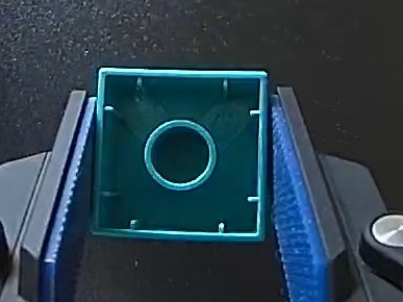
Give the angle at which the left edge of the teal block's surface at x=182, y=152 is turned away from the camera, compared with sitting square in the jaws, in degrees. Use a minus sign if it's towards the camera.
8
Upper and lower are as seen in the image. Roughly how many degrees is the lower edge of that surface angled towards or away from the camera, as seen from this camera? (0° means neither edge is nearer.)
Away from the camera by 3°.
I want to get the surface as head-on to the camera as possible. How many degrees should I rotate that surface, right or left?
Turn it right by 7°.
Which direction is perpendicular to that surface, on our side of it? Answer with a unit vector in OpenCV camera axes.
[-0.09, 0.04, -0.99]
